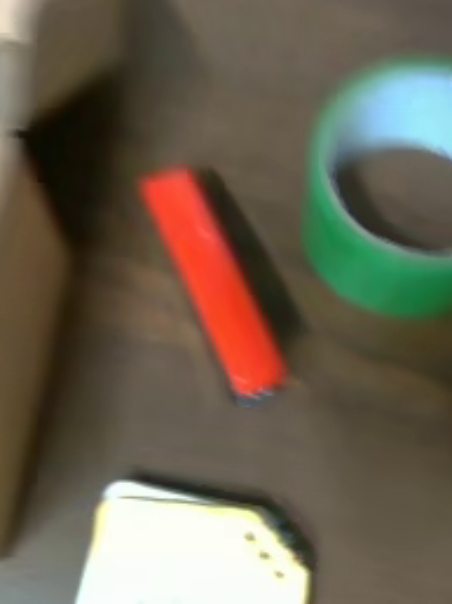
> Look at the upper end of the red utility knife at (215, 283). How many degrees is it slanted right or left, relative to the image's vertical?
Left by 25 degrees.
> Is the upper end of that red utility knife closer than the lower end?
No.
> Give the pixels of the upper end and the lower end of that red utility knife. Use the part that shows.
(162, 169) and (266, 394)
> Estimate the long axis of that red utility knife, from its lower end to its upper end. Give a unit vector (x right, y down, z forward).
x=-0.38, y=-0.82, z=0.43
